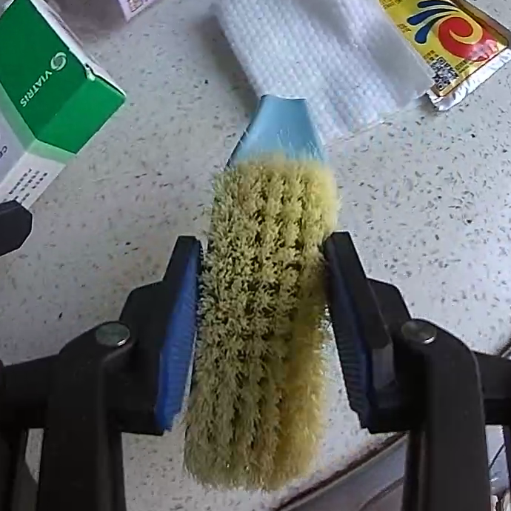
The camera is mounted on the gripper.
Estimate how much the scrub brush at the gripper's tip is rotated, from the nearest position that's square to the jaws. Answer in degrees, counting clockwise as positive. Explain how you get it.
Ends: upper [284, 97]; lower [240, 489]
Axis, lower to upper (right, down, forward): [0.11, -0.97, 0.20]
Fingers: [0.02, -0.51, 0.86]
Result: 8
